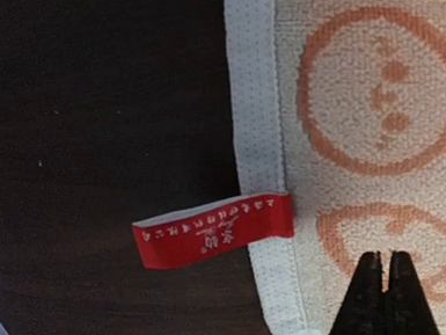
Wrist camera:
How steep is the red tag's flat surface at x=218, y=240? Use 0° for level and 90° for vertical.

35 deg.

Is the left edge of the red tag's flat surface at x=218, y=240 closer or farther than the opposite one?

Closer.

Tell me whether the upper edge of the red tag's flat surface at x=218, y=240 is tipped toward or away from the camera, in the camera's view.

Toward.

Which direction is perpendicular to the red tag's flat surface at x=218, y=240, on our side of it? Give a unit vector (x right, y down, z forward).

(0.30, 0.31, -0.90)

